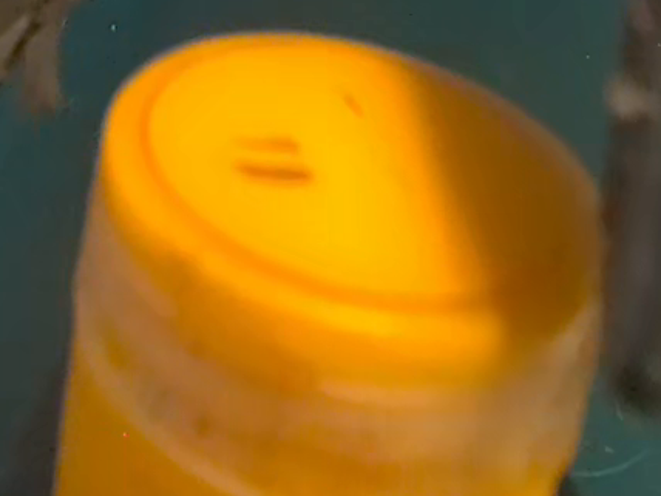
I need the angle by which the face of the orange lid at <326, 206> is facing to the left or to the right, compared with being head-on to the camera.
12° to the right
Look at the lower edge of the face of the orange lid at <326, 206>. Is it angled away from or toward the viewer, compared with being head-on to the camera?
toward the viewer
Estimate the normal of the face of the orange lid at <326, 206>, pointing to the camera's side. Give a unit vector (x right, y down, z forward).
x=0.15, y=-0.67, z=-0.73
